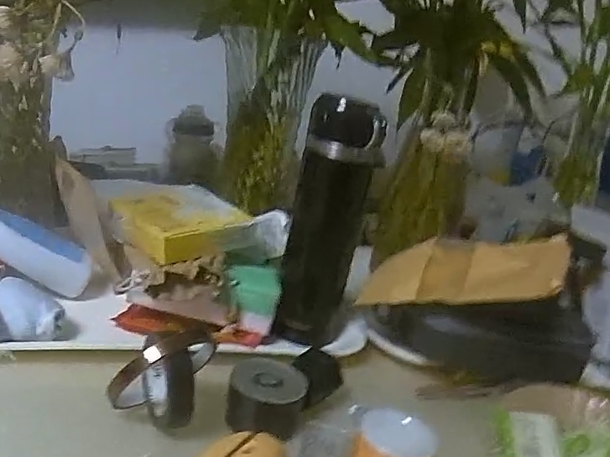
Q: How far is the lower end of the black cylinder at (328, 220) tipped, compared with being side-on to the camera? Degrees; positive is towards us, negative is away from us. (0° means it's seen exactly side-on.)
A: -18
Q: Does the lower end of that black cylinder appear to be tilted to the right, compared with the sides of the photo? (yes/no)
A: No.
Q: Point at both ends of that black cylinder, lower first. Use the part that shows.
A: (297, 342) and (355, 98)
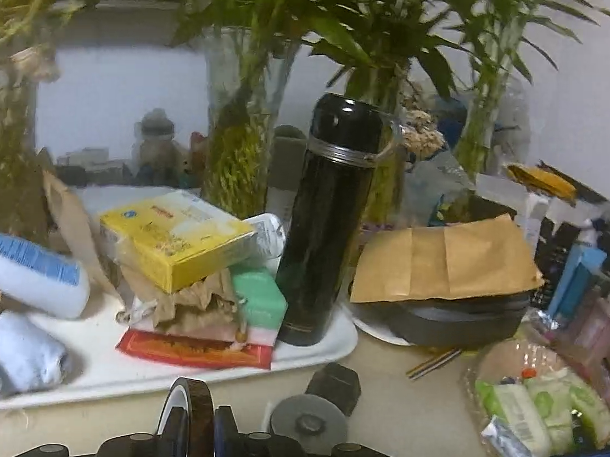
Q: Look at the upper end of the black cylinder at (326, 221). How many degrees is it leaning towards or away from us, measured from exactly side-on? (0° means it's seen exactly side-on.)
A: Towards us by 22 degrees.
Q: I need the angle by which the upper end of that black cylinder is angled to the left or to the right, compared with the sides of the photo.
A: To the right by 12 degrees.
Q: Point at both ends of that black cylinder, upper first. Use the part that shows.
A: (350, 97) and (296, 345)
